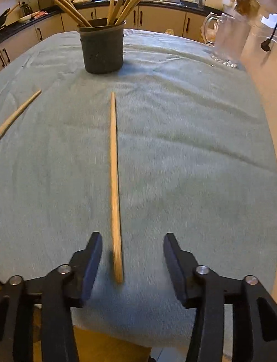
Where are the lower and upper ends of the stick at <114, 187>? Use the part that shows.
<119, 283> and <113, 91>
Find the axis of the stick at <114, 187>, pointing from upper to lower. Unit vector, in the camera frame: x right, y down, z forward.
(0.08, 0.90, -0.43)
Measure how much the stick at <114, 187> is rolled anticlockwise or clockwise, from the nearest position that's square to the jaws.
5° anticlockwise
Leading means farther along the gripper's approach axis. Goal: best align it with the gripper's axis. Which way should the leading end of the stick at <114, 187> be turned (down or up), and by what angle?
turn it 53° down
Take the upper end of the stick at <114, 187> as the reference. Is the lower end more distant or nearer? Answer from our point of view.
nearer
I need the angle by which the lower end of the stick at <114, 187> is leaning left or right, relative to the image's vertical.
2° right
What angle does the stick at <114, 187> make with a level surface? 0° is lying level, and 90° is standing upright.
1°
